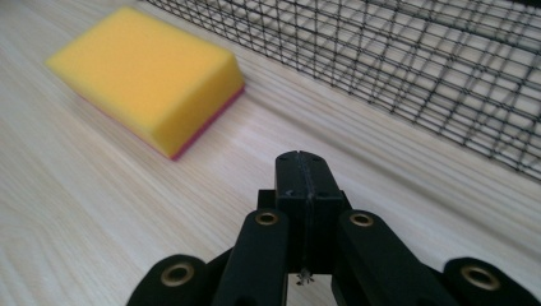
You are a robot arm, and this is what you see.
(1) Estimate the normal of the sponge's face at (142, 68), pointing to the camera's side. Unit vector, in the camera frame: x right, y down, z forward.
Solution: x=-0.11, y=-0.49, z=-0.86
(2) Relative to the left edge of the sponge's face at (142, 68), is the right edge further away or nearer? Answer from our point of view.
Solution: nearer
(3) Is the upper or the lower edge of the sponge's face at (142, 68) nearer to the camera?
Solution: lower
